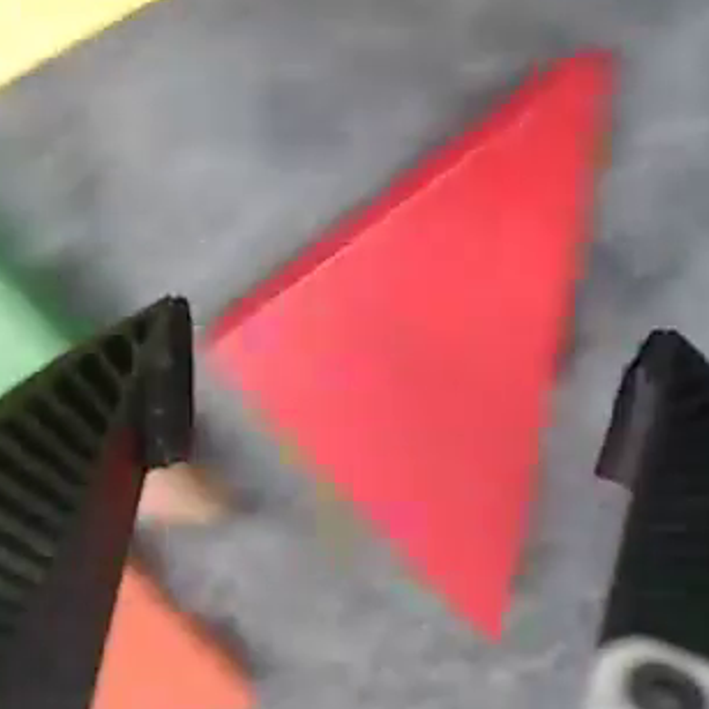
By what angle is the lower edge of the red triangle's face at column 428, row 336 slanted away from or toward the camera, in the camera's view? away by 31 degrees
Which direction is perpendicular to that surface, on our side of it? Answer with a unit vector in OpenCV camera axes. (0.06, 0.53, -0.84)
